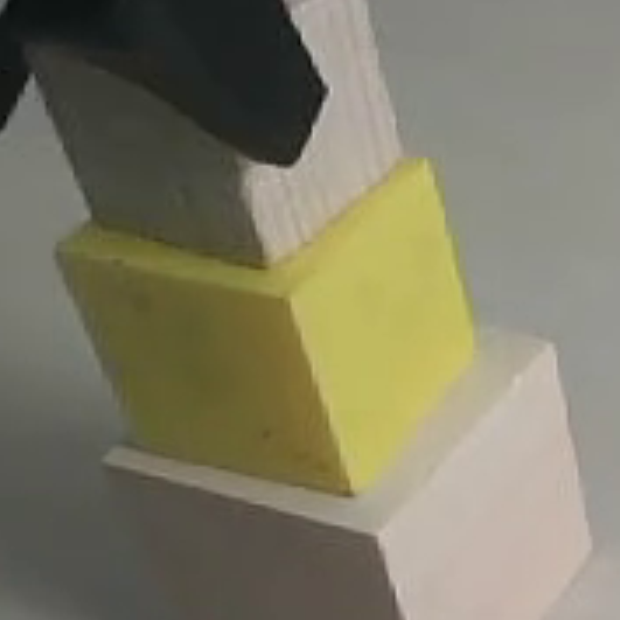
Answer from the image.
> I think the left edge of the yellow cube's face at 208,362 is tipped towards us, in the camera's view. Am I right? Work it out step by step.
Normal (right, down, forward): (-0.52, 0.58, -0.63)
Result: no
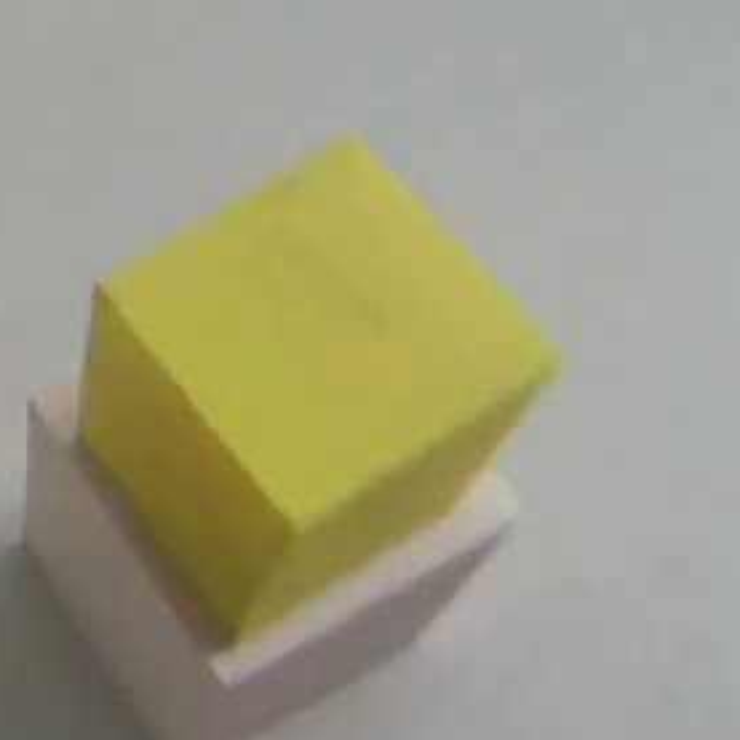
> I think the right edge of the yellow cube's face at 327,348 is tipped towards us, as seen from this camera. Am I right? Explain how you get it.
Normal (right, down, forward): (0.24, -0.51, -0.82)
Result: no
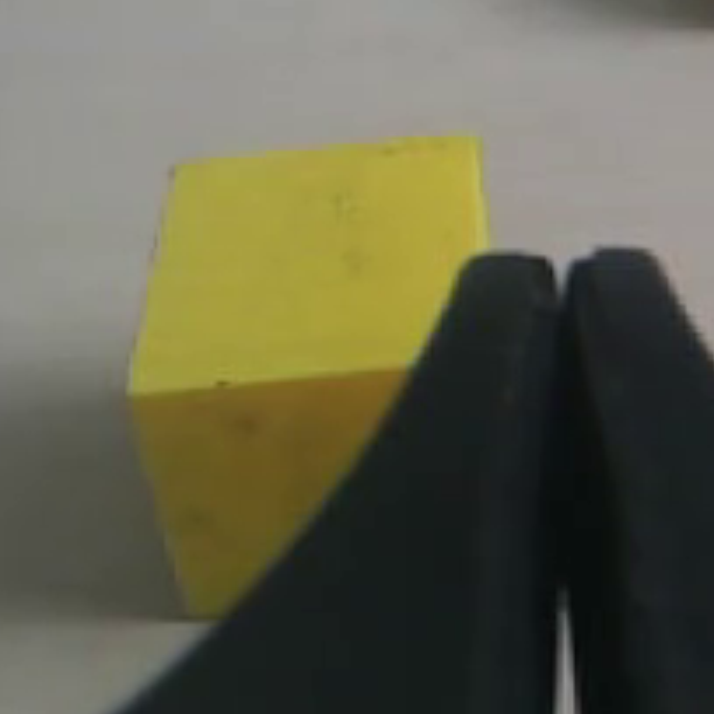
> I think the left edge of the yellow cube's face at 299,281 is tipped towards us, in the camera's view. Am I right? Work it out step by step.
Normal (right, down, forward): (-0.17, -0.69, -0.70)
Result: no
